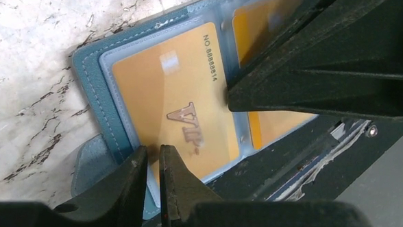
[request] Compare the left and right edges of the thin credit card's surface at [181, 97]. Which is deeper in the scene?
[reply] right
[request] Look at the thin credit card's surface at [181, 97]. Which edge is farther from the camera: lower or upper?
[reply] lower
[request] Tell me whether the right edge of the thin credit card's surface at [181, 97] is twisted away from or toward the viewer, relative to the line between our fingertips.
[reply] away
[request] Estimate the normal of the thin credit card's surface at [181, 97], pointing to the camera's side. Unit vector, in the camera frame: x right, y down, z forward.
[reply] [0.54, 0.31, -0.78]
